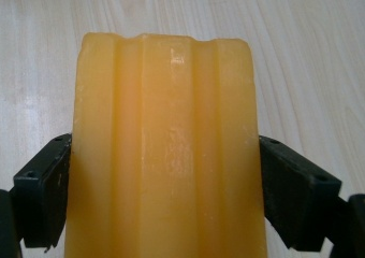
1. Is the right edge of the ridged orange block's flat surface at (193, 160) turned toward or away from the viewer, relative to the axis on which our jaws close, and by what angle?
4 degrees away
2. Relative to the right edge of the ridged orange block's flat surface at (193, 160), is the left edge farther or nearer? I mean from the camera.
nearer
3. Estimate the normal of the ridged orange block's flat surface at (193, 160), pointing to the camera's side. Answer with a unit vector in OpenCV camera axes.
(0.26, -0.18, -0.95)
